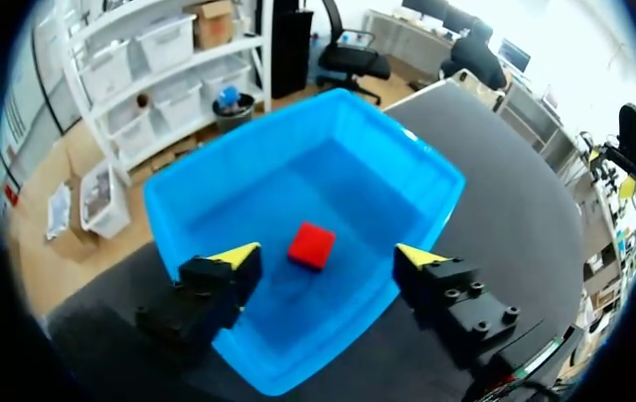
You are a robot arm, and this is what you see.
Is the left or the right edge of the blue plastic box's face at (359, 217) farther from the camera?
The right edge.
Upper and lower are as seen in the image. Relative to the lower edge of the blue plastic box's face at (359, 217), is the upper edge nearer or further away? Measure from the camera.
Further away.
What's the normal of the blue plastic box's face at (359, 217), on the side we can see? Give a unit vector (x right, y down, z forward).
[0.11, -0.50, -0.86]
